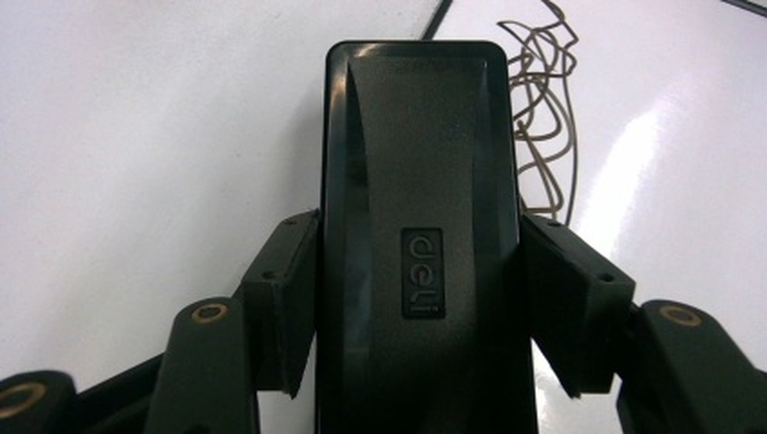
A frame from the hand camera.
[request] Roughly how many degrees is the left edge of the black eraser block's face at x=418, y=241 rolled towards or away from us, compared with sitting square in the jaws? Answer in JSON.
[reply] {"direction": "none", "degrees": 0}
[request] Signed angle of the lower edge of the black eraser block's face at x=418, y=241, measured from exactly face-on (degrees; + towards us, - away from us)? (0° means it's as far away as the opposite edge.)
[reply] 8
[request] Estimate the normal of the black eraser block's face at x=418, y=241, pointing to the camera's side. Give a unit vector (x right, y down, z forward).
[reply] x=0.01, y=-0.19, z=-0.98
